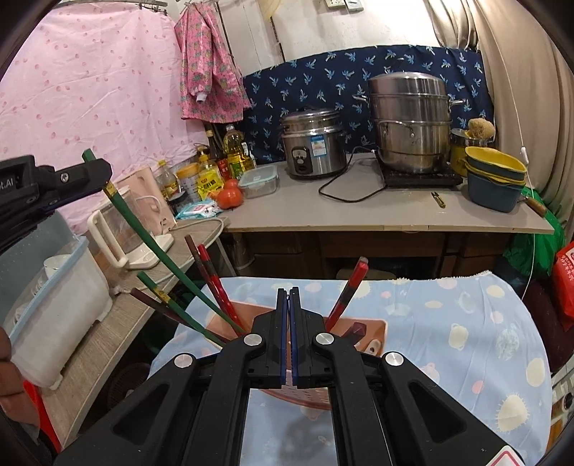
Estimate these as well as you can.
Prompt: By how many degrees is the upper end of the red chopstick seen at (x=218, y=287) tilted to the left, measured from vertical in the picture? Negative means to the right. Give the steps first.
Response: Ends: upper (x=199, y=244); lower (x=240, y=329)
Result: 26

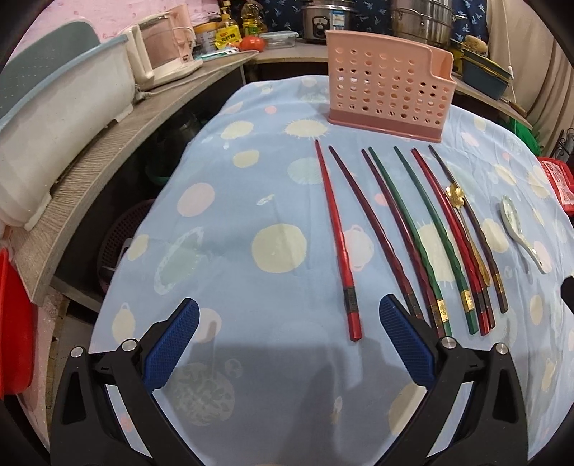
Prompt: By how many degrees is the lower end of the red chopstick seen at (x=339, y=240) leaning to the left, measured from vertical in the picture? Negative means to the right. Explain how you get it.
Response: Ends: lower (x=356, y=341); upper (x=315, y=139)
Result: -11

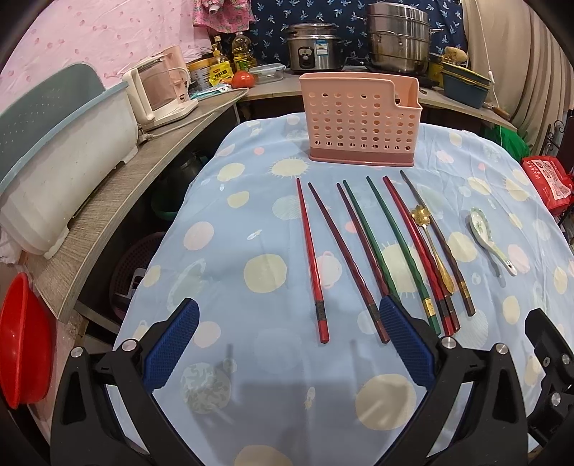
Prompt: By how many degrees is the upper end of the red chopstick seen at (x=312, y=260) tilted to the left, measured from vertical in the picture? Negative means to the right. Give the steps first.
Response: Ends: upper (x=297, y=177); lower (x=324, y=343)
Result: 9

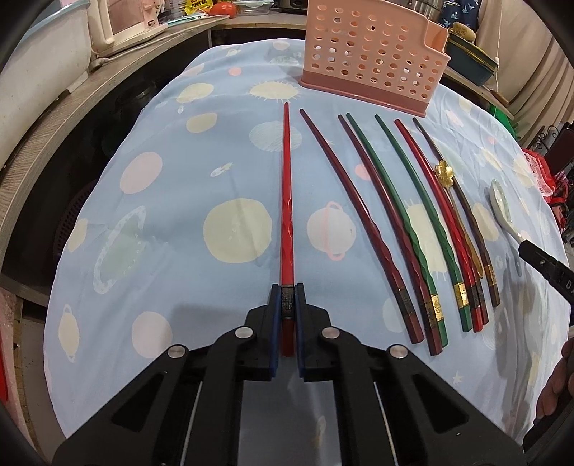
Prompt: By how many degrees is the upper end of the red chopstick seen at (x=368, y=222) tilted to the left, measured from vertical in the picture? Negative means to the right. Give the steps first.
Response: Ends: upper (x=300, y=109); lower (x=418, y=342)
Result: 27

